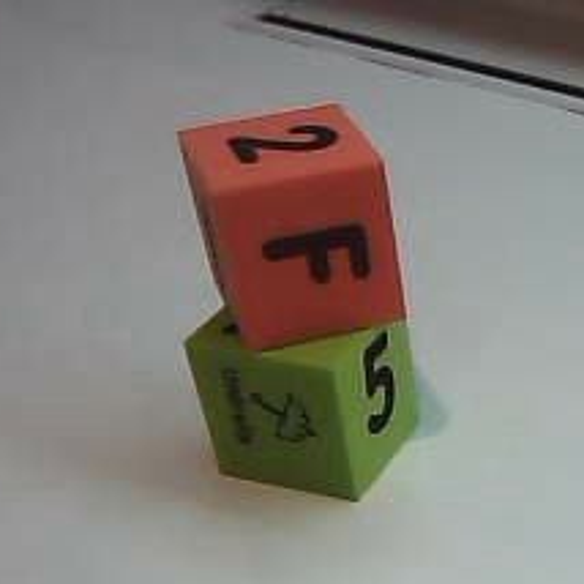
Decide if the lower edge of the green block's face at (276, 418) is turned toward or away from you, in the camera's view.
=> away
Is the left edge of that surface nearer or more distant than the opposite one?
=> more distant
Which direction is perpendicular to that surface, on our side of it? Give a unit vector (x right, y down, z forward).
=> (-0.45, 0.46, -0.77)
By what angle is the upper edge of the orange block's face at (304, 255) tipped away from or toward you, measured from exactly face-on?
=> 25 degrees toward
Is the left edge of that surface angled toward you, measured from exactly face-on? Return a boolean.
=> true
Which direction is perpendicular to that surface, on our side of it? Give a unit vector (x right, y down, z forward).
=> (0.29, 0.43, -0.86)
